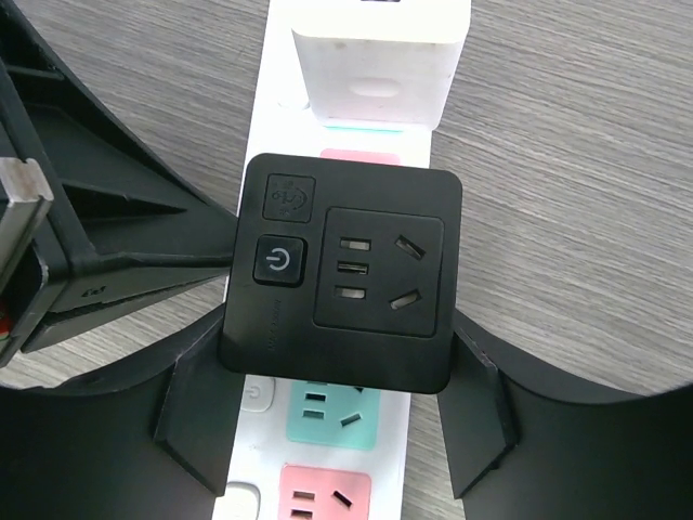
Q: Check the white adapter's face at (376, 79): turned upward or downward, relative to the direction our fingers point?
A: downward
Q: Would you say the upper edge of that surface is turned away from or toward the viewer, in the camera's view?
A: toward the viewer
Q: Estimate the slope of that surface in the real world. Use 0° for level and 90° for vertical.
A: 90 degrees
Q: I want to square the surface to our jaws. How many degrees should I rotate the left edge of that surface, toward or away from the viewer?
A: turn it 6 degrees toward the viewer
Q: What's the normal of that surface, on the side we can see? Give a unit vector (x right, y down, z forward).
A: (-0.11, 0.98, -0.17)
